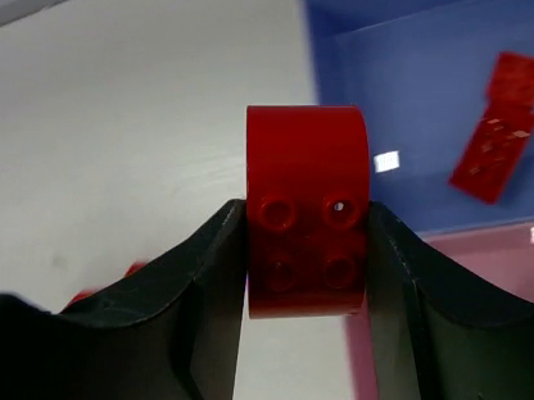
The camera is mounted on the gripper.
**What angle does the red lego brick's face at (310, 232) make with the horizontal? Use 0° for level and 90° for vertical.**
30 deg.

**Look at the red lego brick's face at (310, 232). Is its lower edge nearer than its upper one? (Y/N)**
N

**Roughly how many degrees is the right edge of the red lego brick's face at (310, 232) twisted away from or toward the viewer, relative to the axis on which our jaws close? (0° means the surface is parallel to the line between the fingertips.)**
Away by 5 deg.

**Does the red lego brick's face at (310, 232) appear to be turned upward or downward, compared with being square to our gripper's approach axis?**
Up.

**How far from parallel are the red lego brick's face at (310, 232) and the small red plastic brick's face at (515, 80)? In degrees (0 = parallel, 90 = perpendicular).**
34 deg.

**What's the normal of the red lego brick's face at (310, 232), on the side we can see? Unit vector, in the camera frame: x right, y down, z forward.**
[0.00, 0.22, -0.97]

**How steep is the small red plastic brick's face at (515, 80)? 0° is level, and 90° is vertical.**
5 deg.

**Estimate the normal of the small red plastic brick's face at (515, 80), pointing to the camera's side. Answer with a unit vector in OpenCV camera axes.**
[-0.50, -0.07, -0.86]

